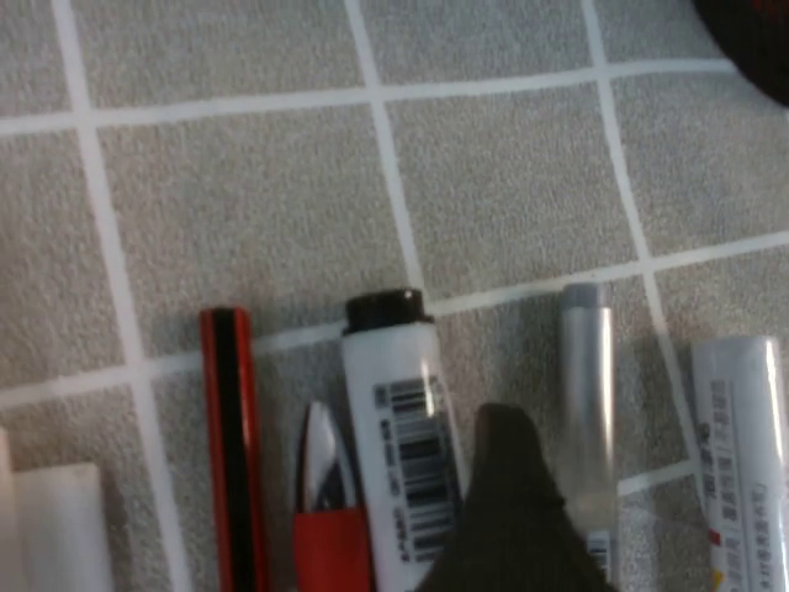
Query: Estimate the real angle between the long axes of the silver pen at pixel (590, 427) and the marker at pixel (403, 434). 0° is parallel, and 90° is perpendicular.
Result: 7 degrees.
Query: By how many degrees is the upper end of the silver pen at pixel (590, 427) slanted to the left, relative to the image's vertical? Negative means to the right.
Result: 2
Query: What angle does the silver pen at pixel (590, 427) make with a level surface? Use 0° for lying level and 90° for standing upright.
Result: 1 degree.
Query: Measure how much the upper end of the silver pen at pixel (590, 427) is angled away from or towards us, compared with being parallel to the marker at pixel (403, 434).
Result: Away by 3 degrees.
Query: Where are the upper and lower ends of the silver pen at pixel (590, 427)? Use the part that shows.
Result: (585, 283) and (595, 581)
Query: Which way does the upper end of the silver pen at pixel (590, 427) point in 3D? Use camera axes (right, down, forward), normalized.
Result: x=0.01, y=-0.99, z=0.16
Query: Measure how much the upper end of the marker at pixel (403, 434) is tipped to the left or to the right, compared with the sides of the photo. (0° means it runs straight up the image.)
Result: Left by 6 degrees.
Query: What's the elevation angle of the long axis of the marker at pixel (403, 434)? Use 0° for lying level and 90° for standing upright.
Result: 0 degrees.
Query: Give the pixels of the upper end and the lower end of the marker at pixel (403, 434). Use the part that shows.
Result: (388, 290) and (420, 590)
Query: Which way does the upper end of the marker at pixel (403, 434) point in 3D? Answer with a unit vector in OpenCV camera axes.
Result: x=-0.11, y=-0.98, z=0.14
